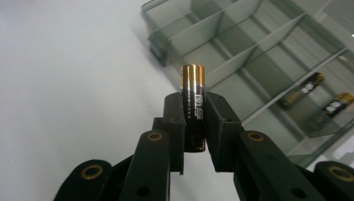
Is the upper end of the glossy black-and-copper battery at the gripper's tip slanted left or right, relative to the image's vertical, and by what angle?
2° left.
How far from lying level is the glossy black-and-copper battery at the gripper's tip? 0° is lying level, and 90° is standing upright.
17°.
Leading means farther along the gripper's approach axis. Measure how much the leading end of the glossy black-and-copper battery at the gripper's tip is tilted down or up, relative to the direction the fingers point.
70° up.
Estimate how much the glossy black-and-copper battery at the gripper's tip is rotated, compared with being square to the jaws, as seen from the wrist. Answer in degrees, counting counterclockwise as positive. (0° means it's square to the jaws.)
3
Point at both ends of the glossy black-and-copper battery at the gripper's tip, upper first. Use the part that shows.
192,64 and 195,152
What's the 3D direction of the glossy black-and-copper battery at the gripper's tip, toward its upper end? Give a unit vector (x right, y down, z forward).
x=-0.04, y=-1.00, z=0.03
